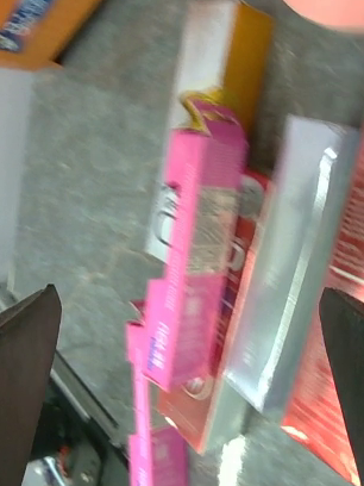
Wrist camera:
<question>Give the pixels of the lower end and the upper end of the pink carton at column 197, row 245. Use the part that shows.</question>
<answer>column 175, row 391 and column 219, row 100</answer>
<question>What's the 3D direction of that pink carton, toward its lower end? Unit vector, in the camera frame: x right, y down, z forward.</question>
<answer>[-0.14, 0.97, 0.20]</answer>
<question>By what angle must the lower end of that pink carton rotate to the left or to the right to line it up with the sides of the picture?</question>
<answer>Turn it right by 9 degrees</answer>
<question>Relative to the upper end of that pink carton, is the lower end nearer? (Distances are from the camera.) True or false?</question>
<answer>False</answer>
